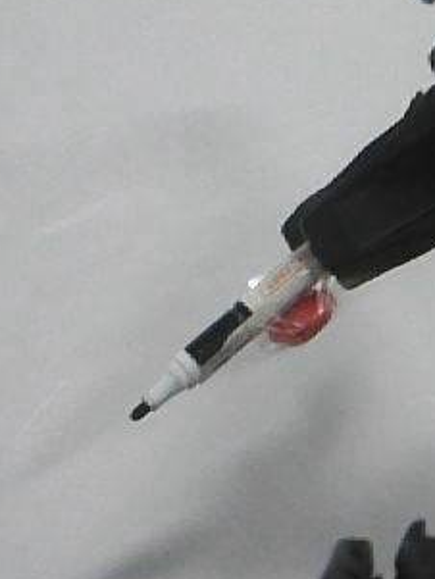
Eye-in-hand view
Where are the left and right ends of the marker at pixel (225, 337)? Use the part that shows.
(132, 419) and (316, 258)
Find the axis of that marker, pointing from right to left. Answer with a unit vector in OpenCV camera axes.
[-0.75, 0.66, -0.09]
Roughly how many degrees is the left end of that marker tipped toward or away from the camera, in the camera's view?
toward by 4°
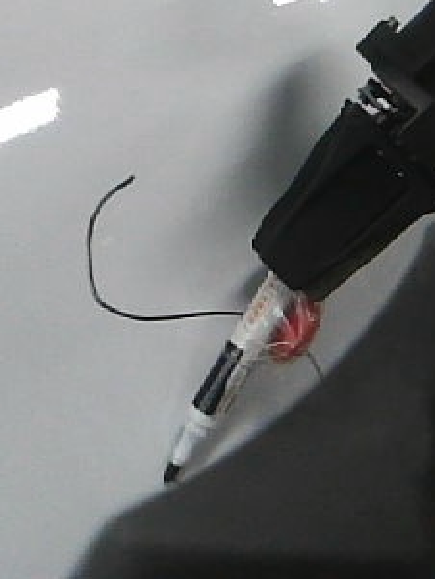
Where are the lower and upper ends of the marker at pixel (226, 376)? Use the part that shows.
(163, 481) and (284, 280)
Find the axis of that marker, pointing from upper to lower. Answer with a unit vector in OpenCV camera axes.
[-0.46, 0.81, 0.36]
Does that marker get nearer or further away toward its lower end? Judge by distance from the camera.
further away
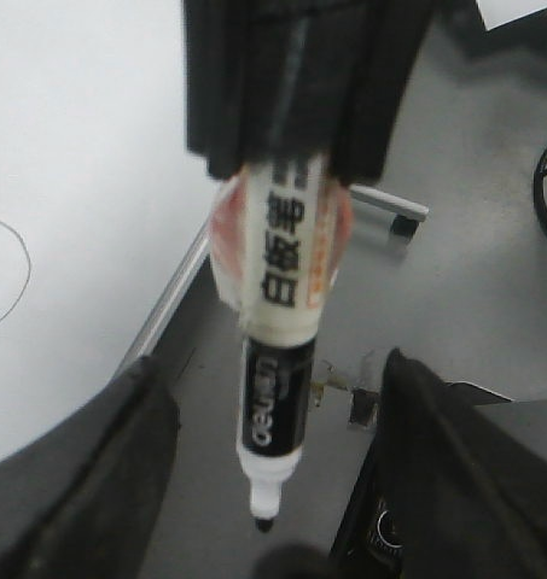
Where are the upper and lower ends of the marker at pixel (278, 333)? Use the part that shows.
(296, 152) and (260, 531)
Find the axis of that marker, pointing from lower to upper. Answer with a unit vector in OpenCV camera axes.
[0.06, -0.78, -0.63]
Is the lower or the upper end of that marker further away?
lower
